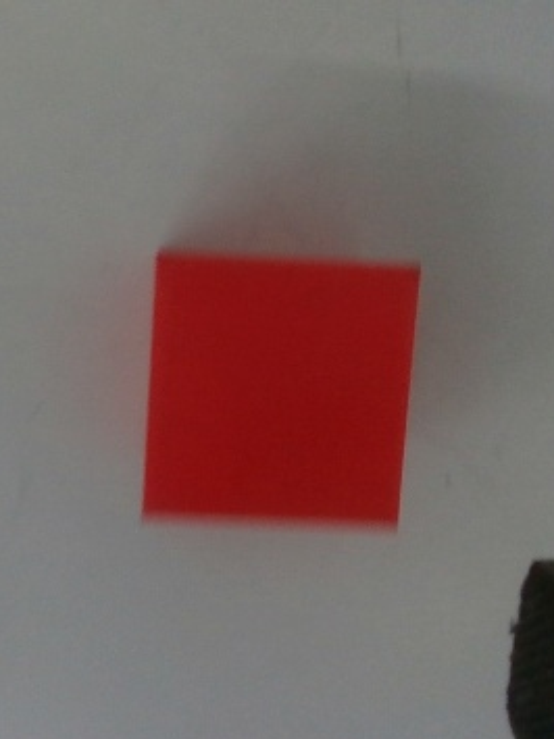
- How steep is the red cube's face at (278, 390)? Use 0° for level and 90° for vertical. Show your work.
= Normal (right, down, forward): x=0.14, y=0.11, z=-0.98
Up: x=0.16, y=0.15, z=-0.98
Result: 3°
